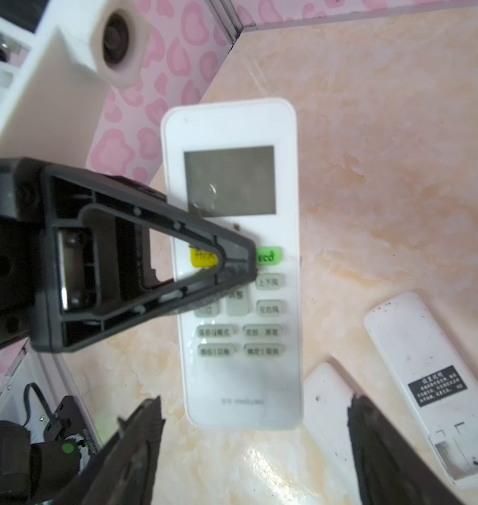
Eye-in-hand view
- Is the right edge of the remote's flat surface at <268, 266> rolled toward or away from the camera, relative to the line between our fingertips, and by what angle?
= toward by 8 degrees
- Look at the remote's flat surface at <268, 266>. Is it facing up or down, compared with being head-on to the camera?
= down
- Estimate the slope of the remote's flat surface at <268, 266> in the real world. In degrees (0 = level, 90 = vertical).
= 39 degrees
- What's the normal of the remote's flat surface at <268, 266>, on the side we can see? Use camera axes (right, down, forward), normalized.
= [-0.16, 0.14, -0.98]
